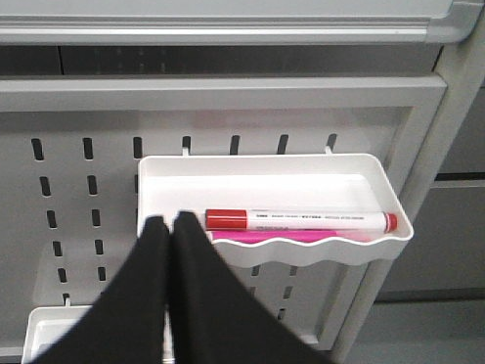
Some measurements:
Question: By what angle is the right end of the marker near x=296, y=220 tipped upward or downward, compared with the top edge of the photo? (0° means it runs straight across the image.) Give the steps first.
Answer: Ends: right x=397, y=221; left x=205, y=219
Result: downward by 1 degree

